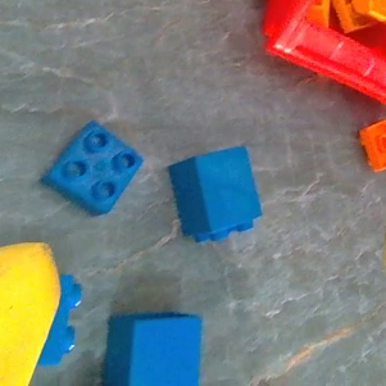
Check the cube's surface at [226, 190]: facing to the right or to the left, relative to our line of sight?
Right.

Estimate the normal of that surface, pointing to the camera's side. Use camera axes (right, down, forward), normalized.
[0.45, -0.11, -0.89]

